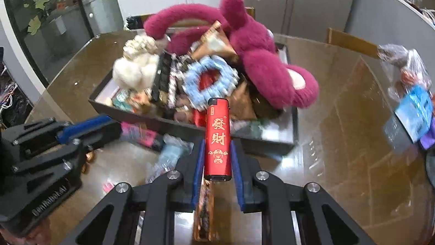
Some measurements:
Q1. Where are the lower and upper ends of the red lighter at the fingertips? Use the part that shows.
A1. [218, 181] and [216, 97]

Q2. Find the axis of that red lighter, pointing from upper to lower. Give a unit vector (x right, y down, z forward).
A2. (0.02, 0.84, -0.54)

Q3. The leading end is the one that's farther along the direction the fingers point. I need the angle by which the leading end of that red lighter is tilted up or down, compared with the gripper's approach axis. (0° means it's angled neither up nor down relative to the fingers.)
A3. Up by 34 degrees.

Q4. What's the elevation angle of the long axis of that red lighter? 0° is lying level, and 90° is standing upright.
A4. 0 degrees.

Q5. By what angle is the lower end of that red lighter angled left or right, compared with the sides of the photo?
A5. Right by 1 degree.

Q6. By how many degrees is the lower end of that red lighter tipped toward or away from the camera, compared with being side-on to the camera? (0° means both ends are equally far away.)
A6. Toward by 28 degrees.

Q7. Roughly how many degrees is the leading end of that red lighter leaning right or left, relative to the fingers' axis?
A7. Left by 1 degree.

